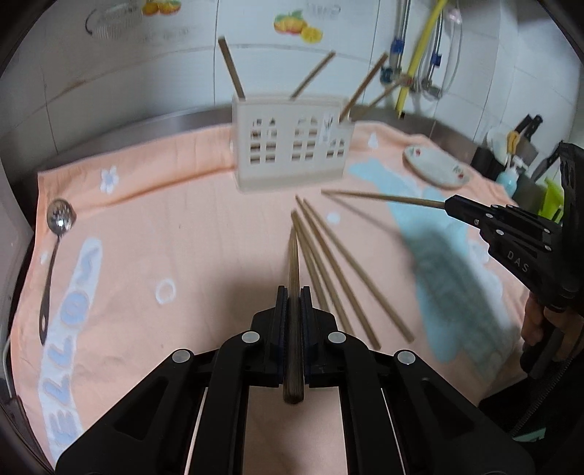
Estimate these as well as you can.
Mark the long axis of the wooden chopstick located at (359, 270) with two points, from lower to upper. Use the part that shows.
(412, 341) and (303, 200)
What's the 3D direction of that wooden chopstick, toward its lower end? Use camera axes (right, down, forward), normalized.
[0.43, 0.66, -0.62]
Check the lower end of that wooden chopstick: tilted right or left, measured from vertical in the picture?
Right
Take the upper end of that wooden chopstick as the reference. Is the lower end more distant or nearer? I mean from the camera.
Nearer
